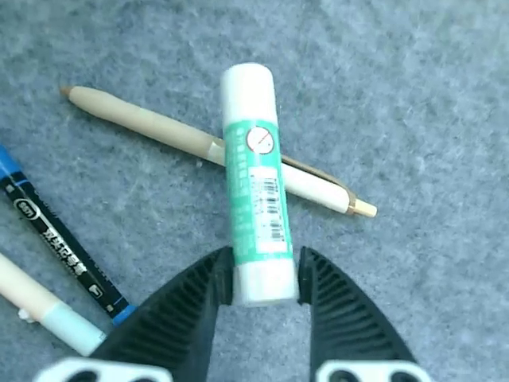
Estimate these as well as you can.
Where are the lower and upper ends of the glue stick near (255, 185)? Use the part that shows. (267, 304) and (243, 63)
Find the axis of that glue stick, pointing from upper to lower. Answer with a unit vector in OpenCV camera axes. x=0.10, y=0.98, z=-0.15
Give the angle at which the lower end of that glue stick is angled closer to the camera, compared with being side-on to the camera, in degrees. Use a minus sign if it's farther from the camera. 11
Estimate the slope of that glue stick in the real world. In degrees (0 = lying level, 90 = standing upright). 14 degrees.
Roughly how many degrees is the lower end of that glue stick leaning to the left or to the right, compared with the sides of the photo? Right by 6 degrees.
